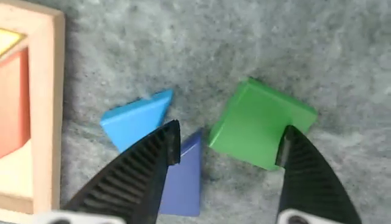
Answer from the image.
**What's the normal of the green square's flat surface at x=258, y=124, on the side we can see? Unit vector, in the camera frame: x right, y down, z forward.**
(-0.03, 0.53, -0.85)

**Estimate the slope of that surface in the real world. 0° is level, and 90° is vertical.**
2°

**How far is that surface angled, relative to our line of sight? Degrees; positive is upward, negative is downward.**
-35

